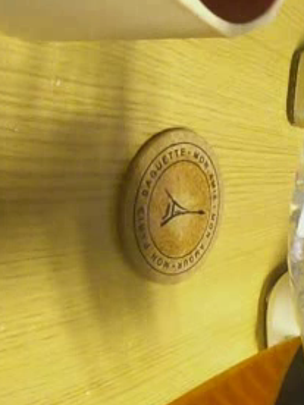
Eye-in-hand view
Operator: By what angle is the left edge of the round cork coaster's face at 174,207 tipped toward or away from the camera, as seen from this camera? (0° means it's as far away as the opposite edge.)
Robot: 51° toward the camera
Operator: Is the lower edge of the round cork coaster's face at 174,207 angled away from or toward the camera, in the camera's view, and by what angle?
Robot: 5° away from the camera
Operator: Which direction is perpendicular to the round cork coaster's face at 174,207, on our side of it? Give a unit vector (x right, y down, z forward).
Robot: x=0.75, y=0.06, z=-0.66
